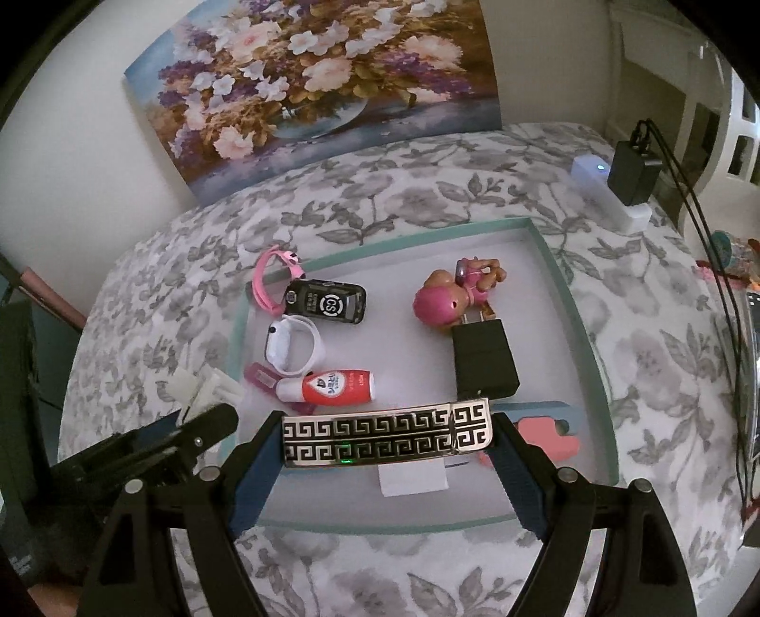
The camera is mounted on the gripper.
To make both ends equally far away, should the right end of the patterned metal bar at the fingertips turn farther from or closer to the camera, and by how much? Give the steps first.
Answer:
Ends: right x=491, y=421; left x=283, y=445
Axis, left to right (right, down, forward): (0.99, -0.11, 0.00)
Result: Turn it farther from the camera by 1 degree
